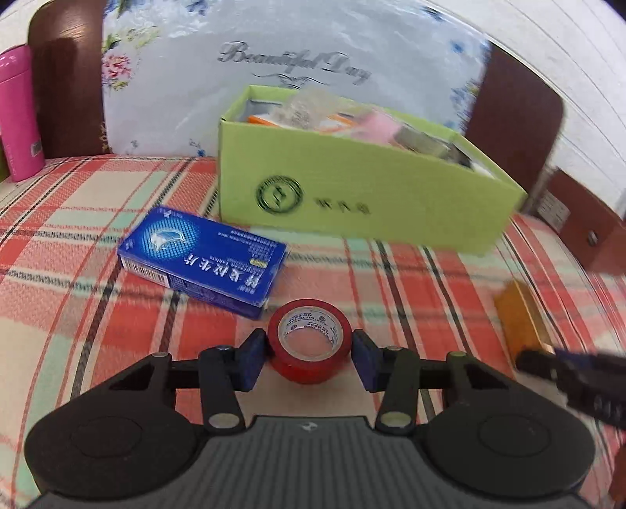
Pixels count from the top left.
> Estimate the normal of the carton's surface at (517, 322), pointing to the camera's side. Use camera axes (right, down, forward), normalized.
[-0.91, -0.41, -0.07]
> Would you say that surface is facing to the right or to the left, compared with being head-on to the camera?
left
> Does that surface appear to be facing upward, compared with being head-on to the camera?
yes
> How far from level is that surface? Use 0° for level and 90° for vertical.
80°
